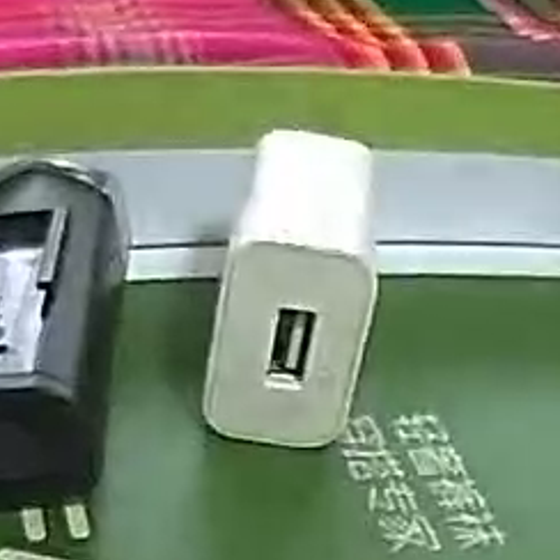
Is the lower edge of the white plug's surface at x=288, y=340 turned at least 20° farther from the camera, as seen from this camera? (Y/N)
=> Y
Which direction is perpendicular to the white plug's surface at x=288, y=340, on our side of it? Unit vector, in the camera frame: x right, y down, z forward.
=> [-0.04, 0.45, -0.89]
